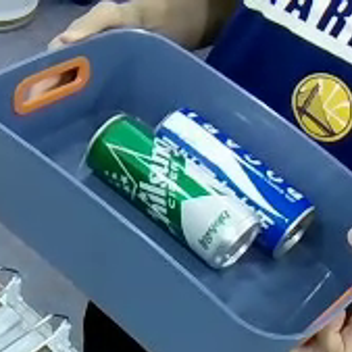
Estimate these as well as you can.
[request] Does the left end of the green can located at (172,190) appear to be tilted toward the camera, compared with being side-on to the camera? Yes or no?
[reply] No.
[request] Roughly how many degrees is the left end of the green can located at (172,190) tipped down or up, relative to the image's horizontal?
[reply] 39 deg up.
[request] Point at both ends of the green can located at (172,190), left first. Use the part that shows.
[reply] (97,131) and (244,251)
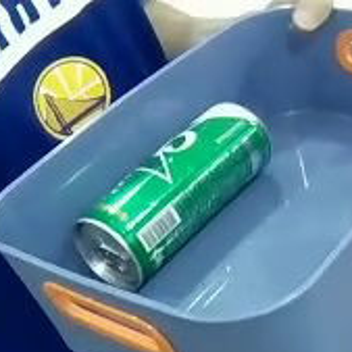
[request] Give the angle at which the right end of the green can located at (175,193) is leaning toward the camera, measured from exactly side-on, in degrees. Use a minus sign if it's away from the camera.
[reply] -31
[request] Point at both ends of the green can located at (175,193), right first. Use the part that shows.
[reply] (258,118) and (94,272)
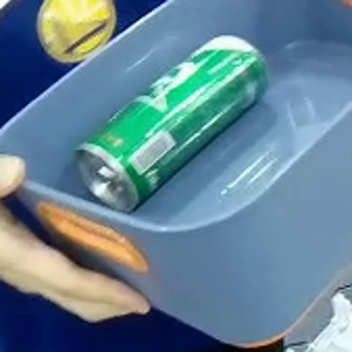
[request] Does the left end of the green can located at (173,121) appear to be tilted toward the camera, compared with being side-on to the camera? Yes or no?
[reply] Yes.
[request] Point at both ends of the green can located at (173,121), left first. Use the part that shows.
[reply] (92,194) and (257,51)
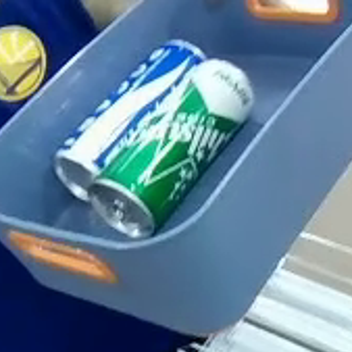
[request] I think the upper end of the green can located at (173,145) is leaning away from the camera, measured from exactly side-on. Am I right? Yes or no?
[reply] Yes.
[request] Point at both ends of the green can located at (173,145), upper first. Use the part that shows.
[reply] (238,68) and (111,225)
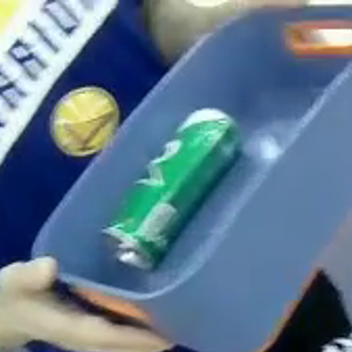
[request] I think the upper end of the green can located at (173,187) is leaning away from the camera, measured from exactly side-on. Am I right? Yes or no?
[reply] Yes.
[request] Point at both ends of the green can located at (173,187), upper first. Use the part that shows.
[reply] (229,116) and (120,261)
